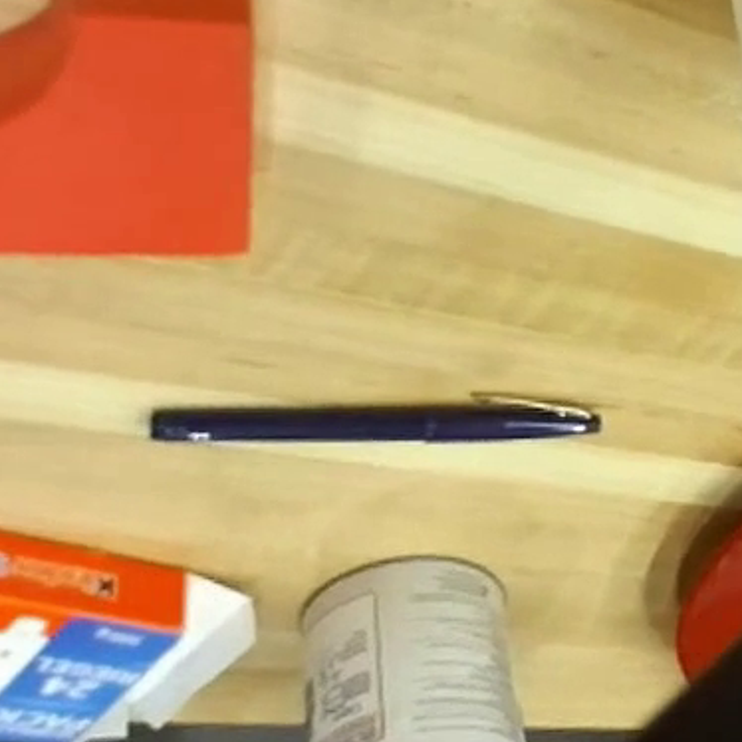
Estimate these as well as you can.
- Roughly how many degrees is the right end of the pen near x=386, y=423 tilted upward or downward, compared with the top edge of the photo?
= 1° up
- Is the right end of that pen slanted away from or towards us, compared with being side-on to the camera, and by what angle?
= 6° away
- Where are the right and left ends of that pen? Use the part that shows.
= x=598, y=418 and x=149, y=428
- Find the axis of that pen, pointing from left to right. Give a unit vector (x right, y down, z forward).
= x=1.00, y=0.00, z=0.09
